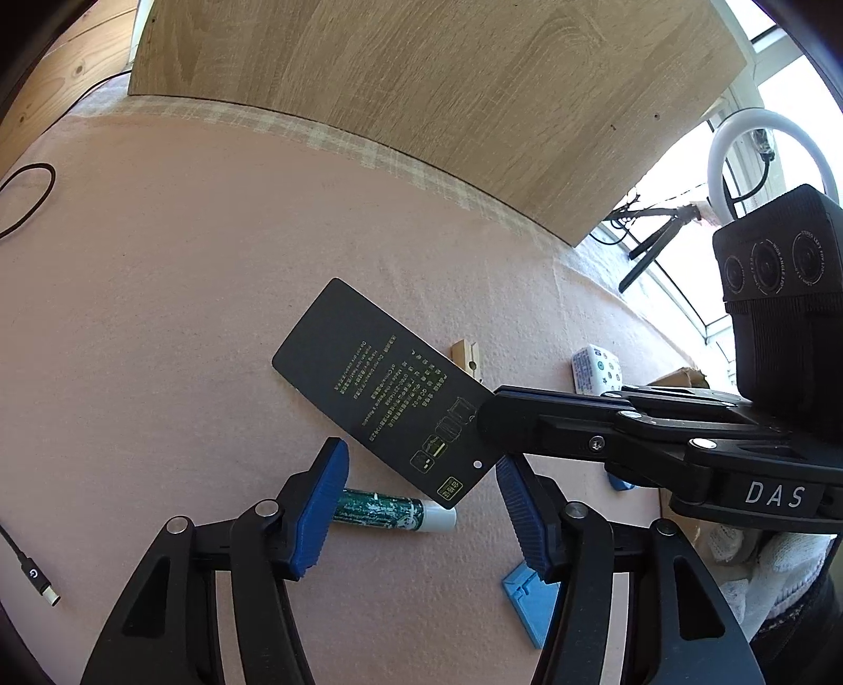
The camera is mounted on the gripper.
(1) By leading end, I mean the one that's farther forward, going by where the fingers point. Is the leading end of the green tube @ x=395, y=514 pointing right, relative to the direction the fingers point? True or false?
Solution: true
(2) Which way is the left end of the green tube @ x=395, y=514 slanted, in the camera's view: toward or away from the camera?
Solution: toward the camera
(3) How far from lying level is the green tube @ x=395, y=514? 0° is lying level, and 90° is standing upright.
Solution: 4 degrees
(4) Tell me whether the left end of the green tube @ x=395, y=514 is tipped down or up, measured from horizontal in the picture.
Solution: up
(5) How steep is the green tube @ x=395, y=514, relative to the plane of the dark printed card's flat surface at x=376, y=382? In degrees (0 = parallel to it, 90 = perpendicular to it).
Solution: 39 degrees
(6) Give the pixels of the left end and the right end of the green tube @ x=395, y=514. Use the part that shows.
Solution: x=335, y=503 and x=456, y=520
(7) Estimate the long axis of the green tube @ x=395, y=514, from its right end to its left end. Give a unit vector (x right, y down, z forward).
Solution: (-0.83, -0.37, -0.41)
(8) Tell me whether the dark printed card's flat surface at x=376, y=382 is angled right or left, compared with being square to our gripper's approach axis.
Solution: left
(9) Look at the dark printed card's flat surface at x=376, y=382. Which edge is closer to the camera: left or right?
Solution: the right edge
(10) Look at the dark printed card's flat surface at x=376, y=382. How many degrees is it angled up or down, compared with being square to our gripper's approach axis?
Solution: up by 12 degrees
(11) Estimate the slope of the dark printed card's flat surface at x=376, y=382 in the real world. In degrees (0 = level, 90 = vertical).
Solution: 52 degrees
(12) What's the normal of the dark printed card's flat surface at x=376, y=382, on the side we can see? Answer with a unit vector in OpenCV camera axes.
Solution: (-0.27, 0.00, -0.96)
